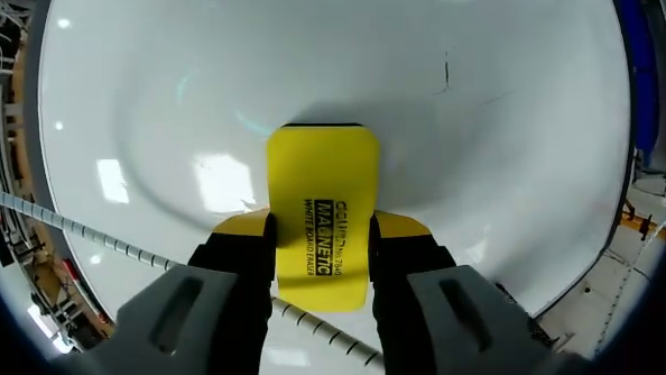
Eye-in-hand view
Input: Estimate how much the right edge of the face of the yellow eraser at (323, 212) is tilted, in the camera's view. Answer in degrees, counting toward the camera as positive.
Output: 0
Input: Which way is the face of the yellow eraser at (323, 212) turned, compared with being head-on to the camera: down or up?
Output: Down
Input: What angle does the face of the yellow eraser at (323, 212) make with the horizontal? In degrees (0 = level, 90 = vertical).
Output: 4°
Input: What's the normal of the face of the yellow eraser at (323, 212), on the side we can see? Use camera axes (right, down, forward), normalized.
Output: x=0.05, y=0.27, z=-0.96
